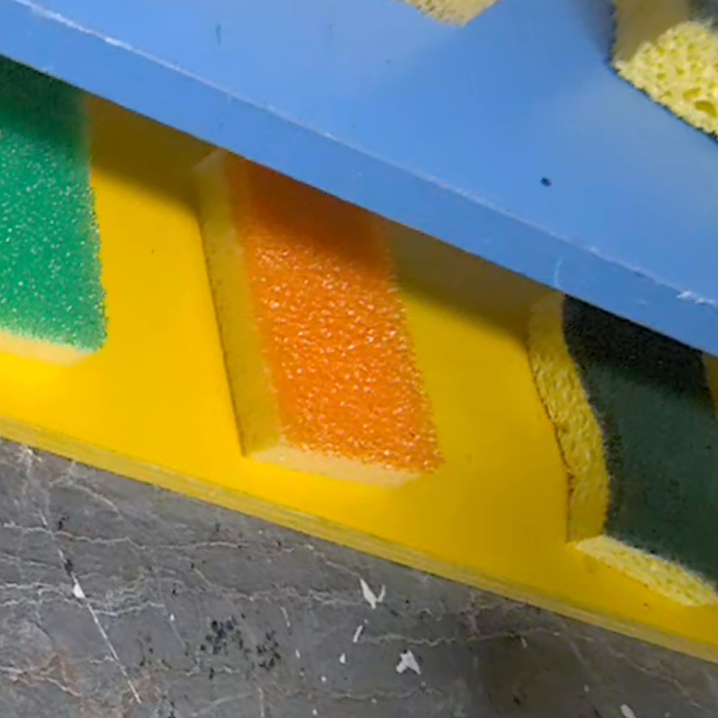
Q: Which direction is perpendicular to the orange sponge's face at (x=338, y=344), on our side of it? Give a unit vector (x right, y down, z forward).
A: (0.75, -0.38, -0.54)
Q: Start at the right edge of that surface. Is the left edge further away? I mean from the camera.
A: no
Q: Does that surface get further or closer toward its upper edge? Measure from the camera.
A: further
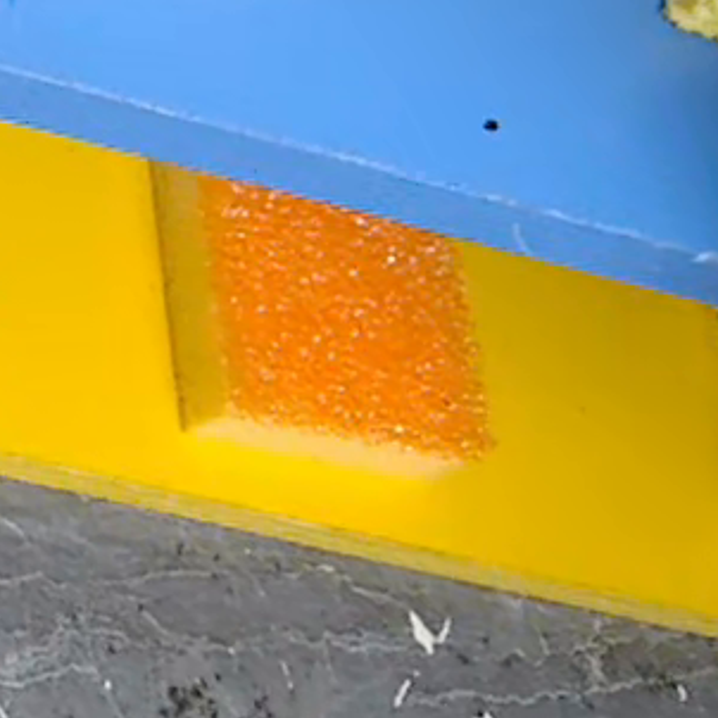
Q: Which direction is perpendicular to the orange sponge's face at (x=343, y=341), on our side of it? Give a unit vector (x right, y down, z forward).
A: (0.64, -0.30, -0.71)
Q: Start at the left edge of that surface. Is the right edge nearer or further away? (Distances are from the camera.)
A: further away
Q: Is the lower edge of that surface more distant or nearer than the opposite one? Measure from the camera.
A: nearer
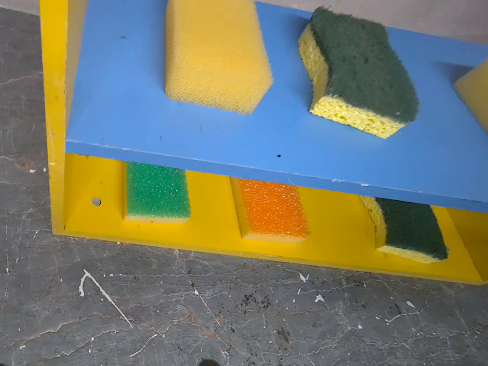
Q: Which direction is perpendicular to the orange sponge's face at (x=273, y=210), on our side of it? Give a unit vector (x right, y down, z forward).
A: (0.45, -0.50, -0.74)
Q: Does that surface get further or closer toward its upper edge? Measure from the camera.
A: further
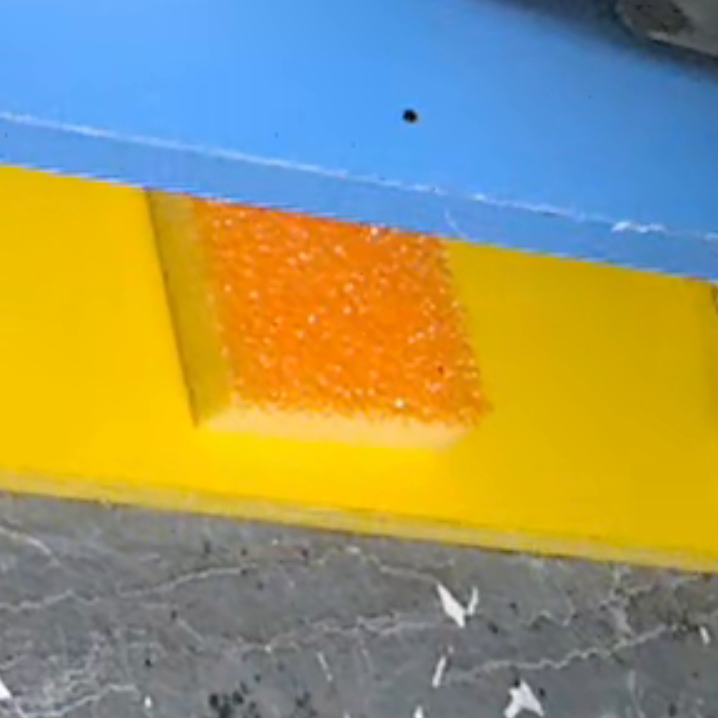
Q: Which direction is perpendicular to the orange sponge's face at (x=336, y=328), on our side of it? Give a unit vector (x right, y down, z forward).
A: (0.58, -0.35, -0.74)
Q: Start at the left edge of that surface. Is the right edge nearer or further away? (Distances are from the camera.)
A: further away
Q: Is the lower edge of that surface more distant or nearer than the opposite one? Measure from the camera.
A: nearer
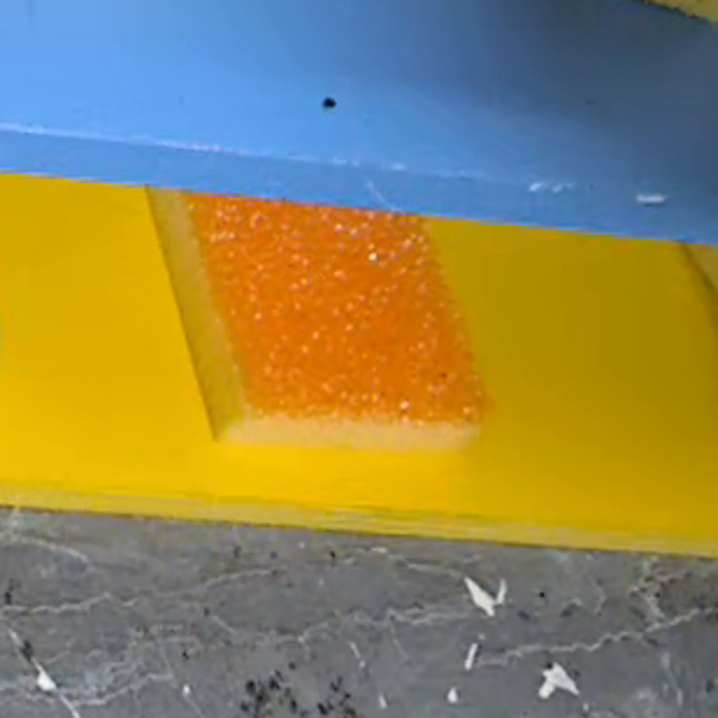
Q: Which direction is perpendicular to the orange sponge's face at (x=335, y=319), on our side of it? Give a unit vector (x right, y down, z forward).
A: (0.49, -0.46, -0.74)
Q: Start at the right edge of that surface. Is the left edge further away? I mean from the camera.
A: no
